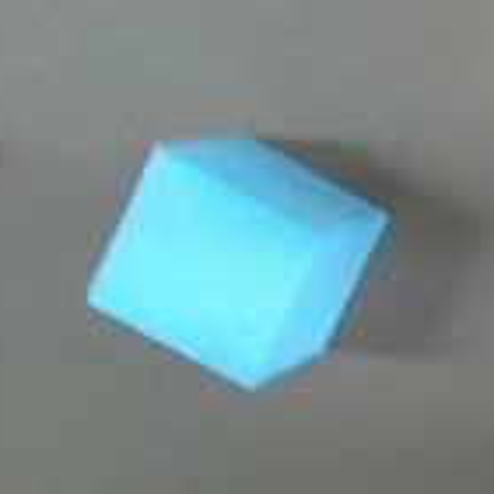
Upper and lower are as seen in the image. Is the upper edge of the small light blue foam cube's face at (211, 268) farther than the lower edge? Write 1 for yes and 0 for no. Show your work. Normal (right, down, forward): (-0.42, 0.18, -0.89)
Result: 0
